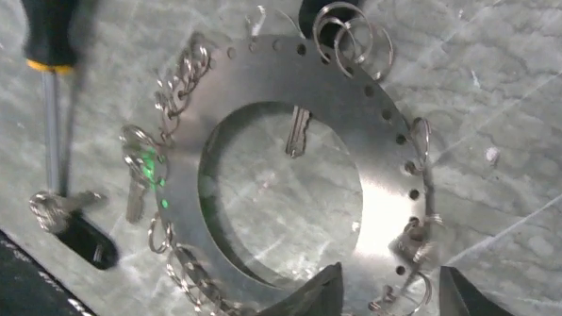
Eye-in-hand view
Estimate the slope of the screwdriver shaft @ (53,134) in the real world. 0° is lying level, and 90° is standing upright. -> 6 degrees
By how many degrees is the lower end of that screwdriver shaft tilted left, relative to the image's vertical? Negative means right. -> -3
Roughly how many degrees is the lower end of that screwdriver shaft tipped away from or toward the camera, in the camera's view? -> 23 degrees away
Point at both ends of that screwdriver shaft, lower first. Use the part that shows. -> (57,195) and (49,70)
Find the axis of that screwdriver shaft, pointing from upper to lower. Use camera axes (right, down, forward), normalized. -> [-0.20, 0.91, 0.37]
